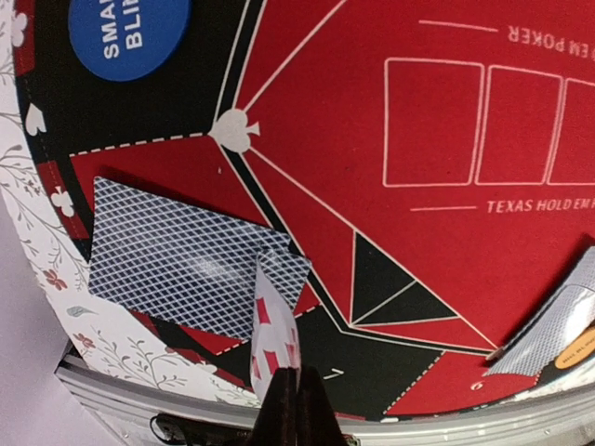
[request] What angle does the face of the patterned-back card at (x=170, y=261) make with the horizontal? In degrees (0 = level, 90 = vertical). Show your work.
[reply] Normal (right, down, forward): x=-0.05, y=0.50, z=-0.87
Up: x=-0.06, y=0.54, z=-0.84
Result: 3°
